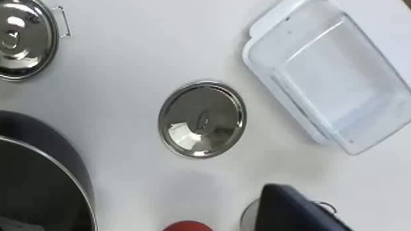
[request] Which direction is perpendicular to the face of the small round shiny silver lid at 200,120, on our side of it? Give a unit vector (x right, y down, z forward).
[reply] (0.18, 0.37, -0.91)
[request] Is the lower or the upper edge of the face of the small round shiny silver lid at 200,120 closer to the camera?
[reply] Upper
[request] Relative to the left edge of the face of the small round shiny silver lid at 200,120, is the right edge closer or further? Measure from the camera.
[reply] Further
